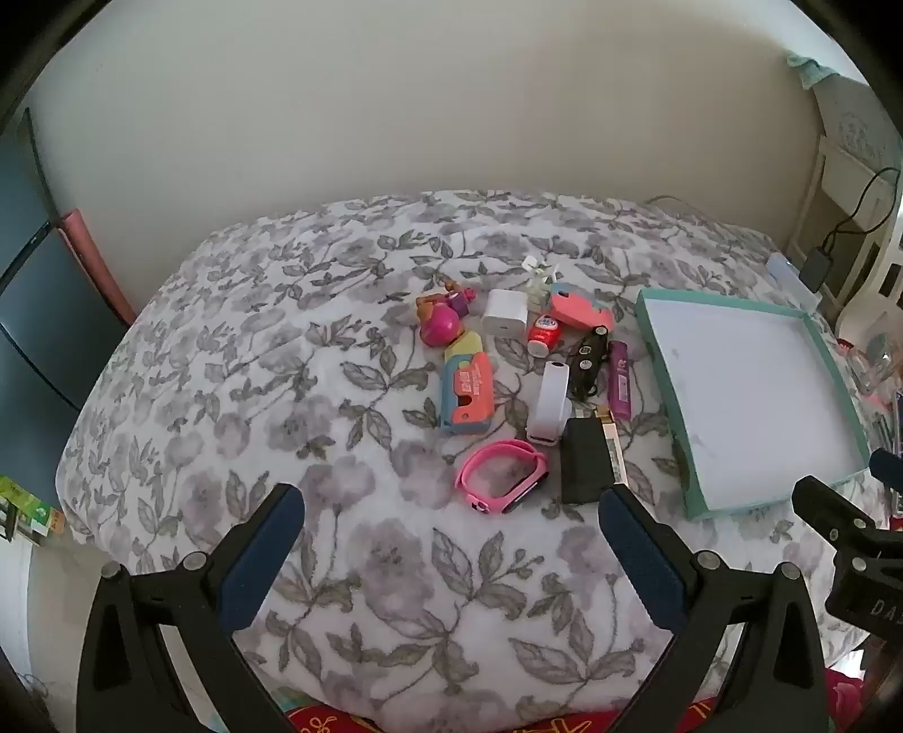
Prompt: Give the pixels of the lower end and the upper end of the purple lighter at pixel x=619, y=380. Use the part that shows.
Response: x=619, y=421 and x=617, y=340

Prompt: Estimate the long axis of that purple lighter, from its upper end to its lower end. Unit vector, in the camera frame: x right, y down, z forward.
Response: x=-0.25, y=0.79, z=-0.56

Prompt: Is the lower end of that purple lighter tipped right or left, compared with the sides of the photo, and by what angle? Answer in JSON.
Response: {"direction": "right", "degrees": 1}

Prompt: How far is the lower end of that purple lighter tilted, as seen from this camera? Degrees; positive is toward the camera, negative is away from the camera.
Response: 36

